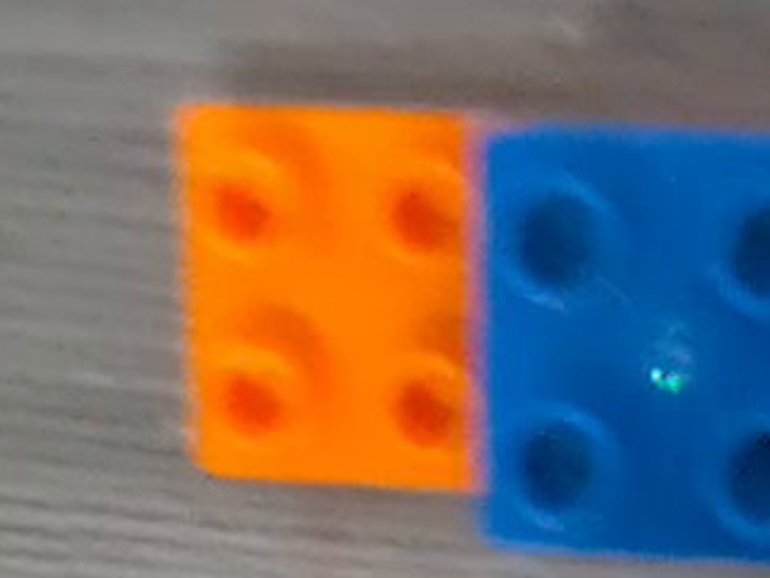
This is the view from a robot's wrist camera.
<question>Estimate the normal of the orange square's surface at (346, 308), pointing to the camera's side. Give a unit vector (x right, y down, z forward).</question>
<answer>(-0.26, 0.14, -0.96)</answer>
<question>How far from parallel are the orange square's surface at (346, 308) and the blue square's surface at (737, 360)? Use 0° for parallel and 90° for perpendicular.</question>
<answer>6 deg</answer>
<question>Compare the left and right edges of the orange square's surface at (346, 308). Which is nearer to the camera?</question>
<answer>right</answer>
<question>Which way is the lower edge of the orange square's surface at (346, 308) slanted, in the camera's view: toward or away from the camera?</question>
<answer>away</answer>
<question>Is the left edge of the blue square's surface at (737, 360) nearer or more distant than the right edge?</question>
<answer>more distant</answer>
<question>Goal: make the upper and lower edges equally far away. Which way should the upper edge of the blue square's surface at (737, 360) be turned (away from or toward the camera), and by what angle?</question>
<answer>turn it away from the camera by 10 deg</answer>
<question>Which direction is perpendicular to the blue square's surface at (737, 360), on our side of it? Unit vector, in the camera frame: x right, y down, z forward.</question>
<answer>(-0.36, 0.13, -0.92)</answer>
